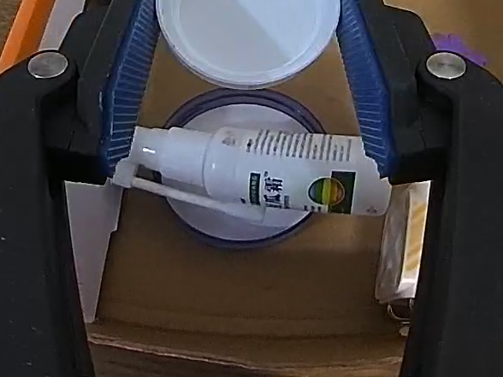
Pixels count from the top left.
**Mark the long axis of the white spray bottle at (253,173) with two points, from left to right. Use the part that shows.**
(115,154) and (392,177)

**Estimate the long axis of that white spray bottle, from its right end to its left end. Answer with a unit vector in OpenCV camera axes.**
[-0.95, -0.10, 0.29]

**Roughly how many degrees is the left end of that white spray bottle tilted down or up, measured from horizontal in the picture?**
Up by 5 deg.

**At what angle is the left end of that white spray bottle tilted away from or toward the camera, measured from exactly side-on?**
Away by 18 deg.

